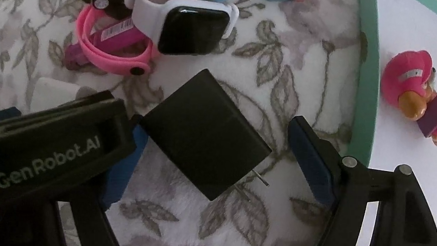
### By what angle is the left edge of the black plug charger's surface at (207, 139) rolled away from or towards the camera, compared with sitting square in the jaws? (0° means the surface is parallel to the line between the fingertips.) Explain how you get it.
Normal (right, down, forward): (-0.01, 0.04, -1.00)
Line between the fingertips: (1.00, 0.00, 0.01)
Result: away from the camera by 1°

